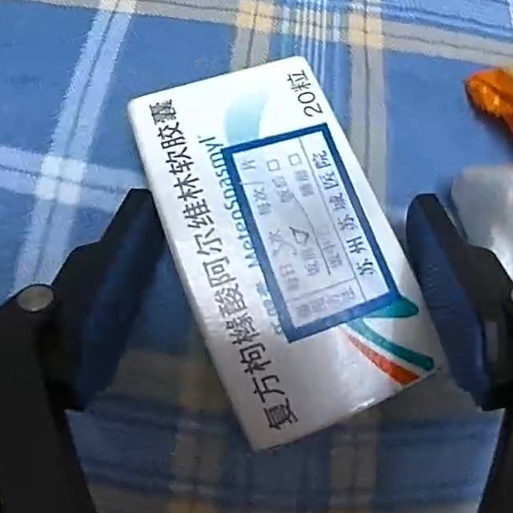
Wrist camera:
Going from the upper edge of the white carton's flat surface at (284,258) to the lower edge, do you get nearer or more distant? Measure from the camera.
nearer
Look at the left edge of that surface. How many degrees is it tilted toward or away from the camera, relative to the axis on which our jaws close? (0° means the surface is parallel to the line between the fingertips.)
toward by 7°
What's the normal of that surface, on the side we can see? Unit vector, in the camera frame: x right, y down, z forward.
(0.07, -0.22, -0.97)
